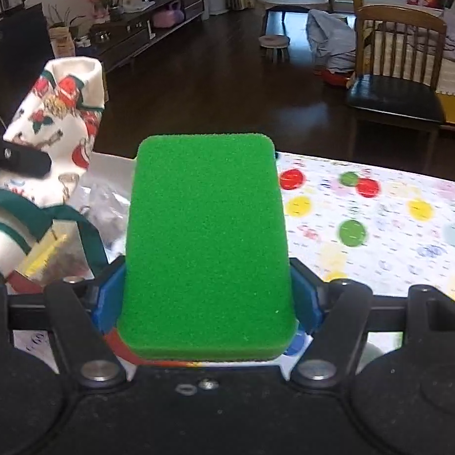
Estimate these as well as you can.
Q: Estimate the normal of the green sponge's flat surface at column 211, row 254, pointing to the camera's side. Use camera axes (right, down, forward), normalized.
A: (-0.01, -0.47, -0.88)
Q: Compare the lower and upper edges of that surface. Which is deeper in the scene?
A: Upper.
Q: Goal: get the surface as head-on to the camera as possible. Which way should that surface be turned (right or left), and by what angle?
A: Turn it 3° right.
